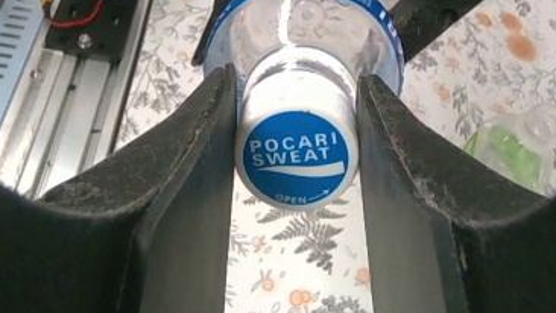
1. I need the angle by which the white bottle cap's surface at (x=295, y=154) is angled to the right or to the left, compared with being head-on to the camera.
left by 2°
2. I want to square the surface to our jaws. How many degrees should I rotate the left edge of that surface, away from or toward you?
turn it toward me by 1°
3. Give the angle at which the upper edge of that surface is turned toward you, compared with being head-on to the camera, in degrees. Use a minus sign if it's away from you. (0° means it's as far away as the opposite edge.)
27
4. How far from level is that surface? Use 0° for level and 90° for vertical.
57°
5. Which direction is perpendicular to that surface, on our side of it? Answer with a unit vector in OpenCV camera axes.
(-0.06, 0.45, -0.89)
